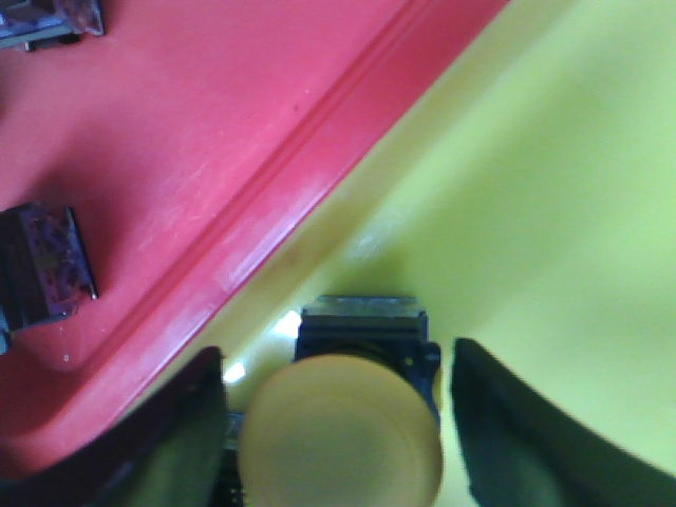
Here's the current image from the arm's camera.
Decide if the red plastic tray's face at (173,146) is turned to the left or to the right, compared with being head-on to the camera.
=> left
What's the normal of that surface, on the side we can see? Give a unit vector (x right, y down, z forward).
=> x=-0.13, y=0.13, z=-0.98
